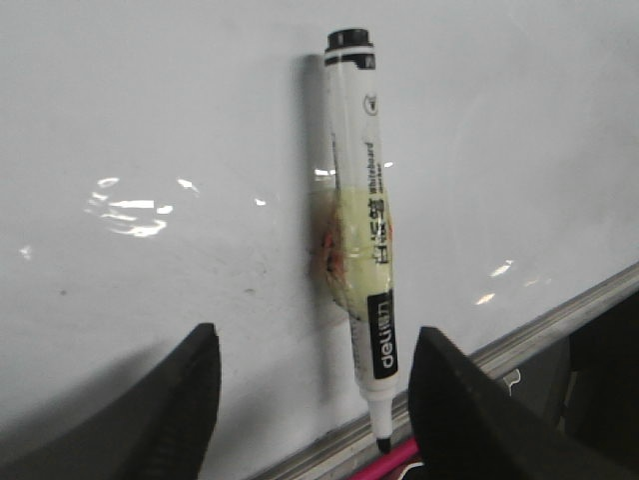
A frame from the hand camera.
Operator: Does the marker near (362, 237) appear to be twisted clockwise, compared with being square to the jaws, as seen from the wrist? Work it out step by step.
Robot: Ends: upper (343, 30); lower (382, 452)
Axis, lower to upper (right, down, forward): (-0.10, -0.98, -0.16)
Fingers: (-0.01, -0.39, 0.92)
Result: no
